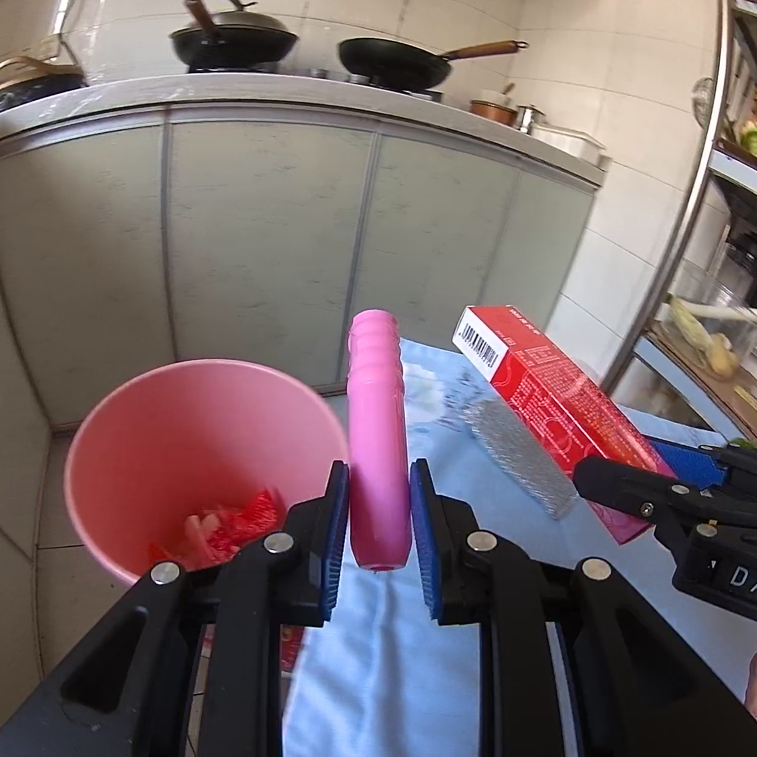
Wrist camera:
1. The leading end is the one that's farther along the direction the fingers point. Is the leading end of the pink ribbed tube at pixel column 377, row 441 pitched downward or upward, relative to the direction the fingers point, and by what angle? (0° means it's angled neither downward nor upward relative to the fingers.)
39° upward
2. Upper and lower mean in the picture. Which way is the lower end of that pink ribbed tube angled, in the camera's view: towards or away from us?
towards us
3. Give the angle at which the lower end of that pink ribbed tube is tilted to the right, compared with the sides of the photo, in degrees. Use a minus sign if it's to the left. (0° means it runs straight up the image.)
2
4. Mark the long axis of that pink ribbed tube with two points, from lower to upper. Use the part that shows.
column 382, row 571 and column 372, row 309
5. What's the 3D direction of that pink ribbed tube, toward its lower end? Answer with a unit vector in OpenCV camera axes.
x=0.03, y=0.82, z=-0.58
